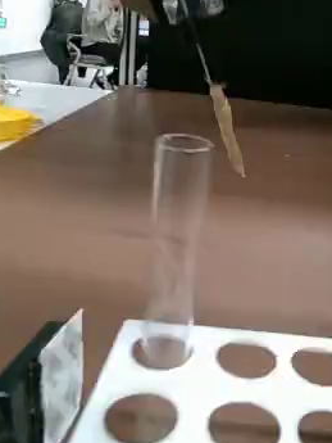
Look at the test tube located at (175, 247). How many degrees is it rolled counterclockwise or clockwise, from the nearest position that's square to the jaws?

CW by 7°

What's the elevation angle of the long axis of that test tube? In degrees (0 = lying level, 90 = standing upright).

87°

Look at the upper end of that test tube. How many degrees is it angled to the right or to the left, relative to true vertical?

0°

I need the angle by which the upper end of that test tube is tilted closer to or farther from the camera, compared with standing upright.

Farther by 3°

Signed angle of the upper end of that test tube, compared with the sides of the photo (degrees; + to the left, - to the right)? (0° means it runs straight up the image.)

-4

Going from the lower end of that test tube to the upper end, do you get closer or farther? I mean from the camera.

Closer

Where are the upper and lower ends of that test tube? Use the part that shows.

(184, 134) and (166, 368)

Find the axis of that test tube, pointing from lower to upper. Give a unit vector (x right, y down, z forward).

(0.06, -0.94, -0.35)

